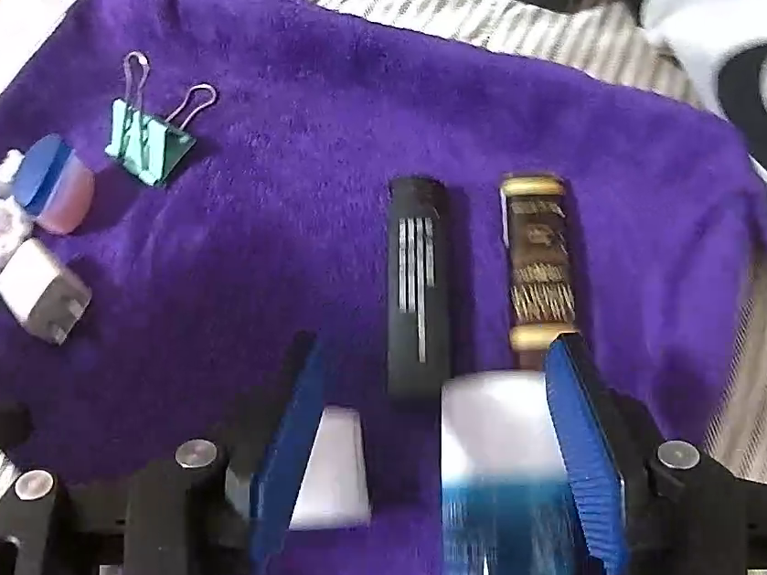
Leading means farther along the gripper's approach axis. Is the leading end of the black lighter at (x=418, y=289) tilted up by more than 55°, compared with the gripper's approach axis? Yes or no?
No

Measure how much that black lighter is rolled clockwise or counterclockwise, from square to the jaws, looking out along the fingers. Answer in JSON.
{"direction": "counterclockwise", "degrees": 1}

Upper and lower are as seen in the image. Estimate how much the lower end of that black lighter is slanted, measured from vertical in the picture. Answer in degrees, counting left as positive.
0

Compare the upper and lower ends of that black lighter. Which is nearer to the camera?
The lower end

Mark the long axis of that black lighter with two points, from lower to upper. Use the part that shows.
(x=419, y=401) and (x=418, y=176)

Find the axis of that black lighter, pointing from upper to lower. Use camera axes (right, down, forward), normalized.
[-0.03, 0.94, -0.35]

